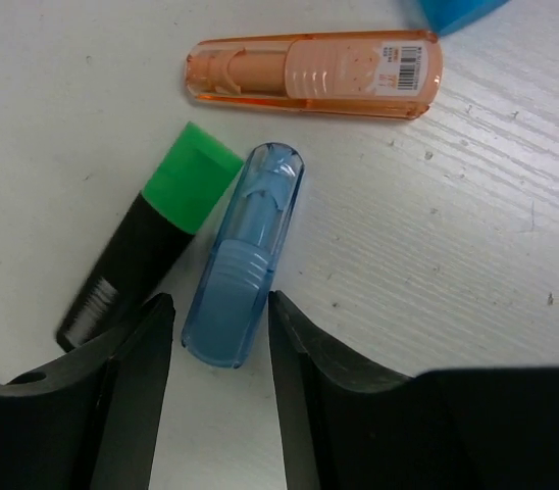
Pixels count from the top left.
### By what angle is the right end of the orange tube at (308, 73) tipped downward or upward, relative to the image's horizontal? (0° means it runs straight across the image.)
down by 2 degrees

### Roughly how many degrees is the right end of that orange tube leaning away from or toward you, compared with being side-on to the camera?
toward by 4 degrees

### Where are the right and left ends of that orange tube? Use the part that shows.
(441, 78) and (184, 69)

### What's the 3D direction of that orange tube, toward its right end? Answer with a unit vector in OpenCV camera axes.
(0.99, 0.12, -0.09)

